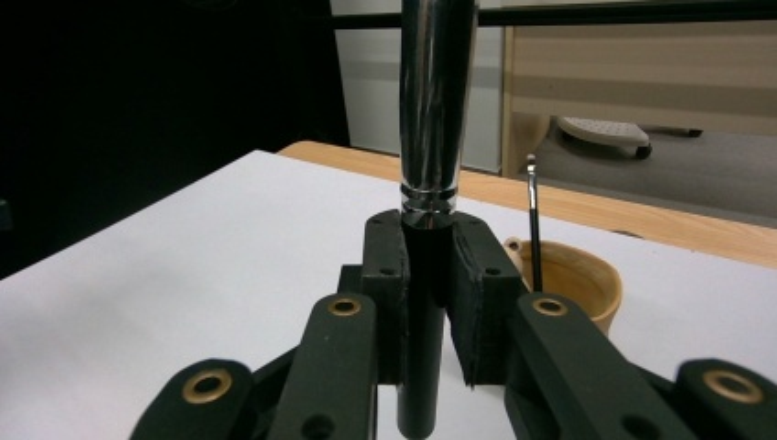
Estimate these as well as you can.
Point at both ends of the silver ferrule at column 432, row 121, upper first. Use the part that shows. column 437, row 0 and column 427, row 228
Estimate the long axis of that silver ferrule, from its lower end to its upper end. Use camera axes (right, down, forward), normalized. x=-0.01, y=-0.85, z=-0.52
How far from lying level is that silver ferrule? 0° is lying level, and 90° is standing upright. 84 degrees
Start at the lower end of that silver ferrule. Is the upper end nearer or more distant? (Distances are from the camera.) nearer
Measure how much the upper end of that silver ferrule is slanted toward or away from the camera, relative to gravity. 2 degrees away
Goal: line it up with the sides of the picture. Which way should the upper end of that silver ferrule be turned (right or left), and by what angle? turn it 2 degrees left
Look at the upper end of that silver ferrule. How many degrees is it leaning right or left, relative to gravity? 6 degrees right
